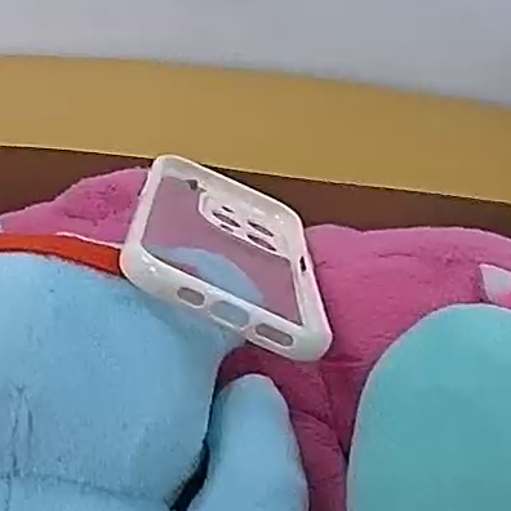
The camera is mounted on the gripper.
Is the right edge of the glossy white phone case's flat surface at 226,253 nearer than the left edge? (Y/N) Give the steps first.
Normal (right, down, forward): x=0.44, y=-0.85, z=-0.30
Result: N
